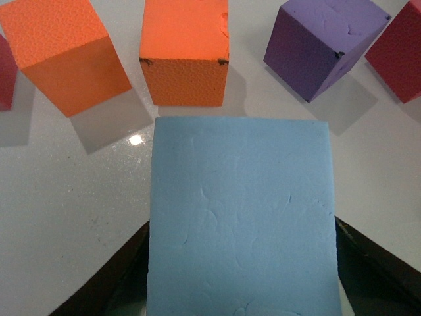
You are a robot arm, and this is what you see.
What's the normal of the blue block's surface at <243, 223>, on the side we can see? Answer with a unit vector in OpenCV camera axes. (0.03, -0.32, -0.95)
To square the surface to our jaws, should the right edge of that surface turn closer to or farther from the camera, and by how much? turn it 1° closer to the camera
